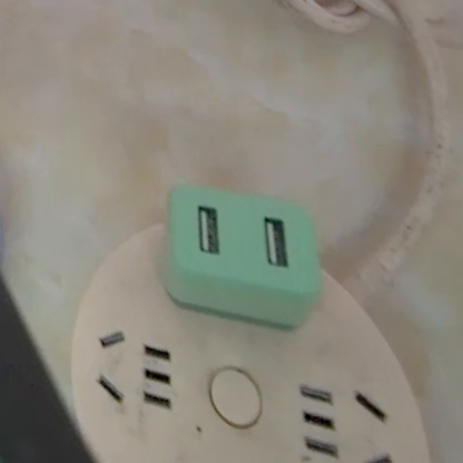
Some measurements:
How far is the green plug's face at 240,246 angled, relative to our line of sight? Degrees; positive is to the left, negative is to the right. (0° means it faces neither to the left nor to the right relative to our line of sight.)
-7
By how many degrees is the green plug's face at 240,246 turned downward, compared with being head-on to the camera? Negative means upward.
-16
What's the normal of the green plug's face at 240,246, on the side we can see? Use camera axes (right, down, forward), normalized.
[0.11, -0.29, -0.95]
